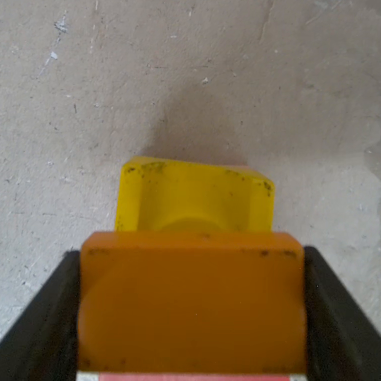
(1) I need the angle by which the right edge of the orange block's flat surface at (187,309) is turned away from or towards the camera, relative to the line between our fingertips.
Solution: 2° towards the camera.
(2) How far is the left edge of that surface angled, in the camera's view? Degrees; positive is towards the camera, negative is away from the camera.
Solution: -2
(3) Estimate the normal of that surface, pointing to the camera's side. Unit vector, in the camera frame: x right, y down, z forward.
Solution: [-0.02, 0.06, -1.00]
